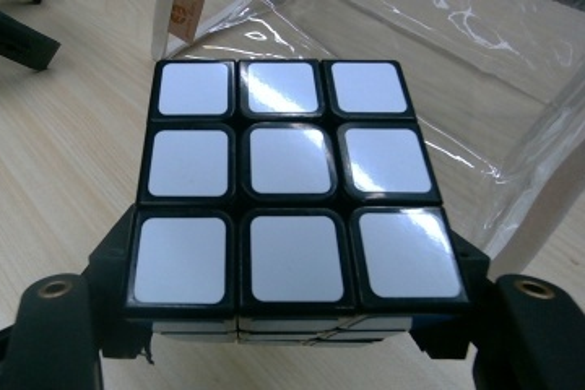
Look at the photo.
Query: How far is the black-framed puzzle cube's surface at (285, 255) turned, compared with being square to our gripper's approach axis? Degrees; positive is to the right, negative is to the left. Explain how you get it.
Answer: Normal (right, down, forward): [0.13, -0.45, -0.88]
Fingers: [-0.14, -0.31, 0.94]
Result: -1
